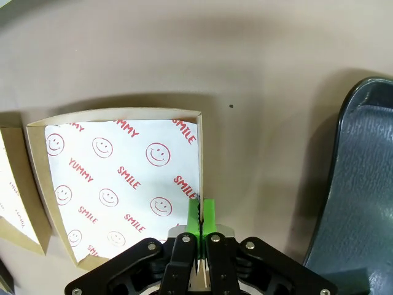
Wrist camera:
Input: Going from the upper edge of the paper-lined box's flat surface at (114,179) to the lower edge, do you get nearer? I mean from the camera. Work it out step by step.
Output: Normal (right, down, forward): (-0.07, 0.30, -0.95)
Result: no
